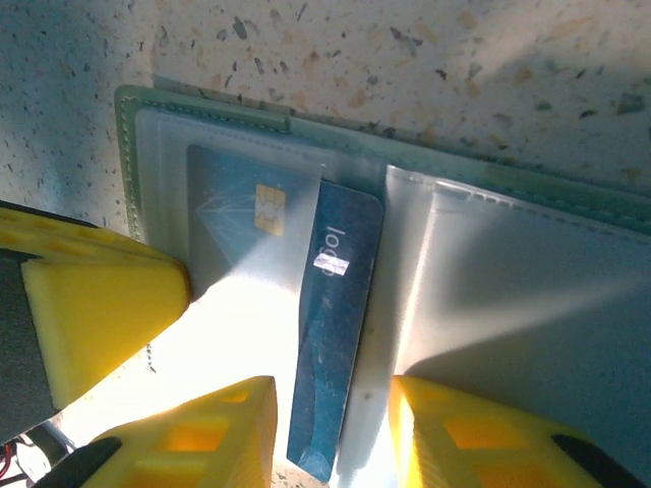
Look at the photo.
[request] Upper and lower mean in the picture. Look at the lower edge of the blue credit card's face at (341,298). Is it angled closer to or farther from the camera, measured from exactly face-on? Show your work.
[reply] Normal (right, down, forward): (-0.52, 0.27, -0.81)
Result: Farther
